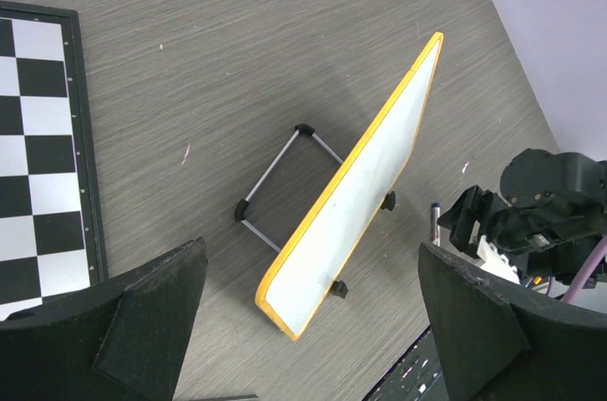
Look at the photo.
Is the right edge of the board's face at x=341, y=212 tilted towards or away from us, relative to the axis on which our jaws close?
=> away
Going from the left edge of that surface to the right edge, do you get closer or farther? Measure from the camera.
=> farther
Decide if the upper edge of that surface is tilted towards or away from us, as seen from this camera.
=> towards
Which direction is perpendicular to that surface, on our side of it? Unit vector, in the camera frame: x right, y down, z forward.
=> [0.83, 0.45, -0.33]
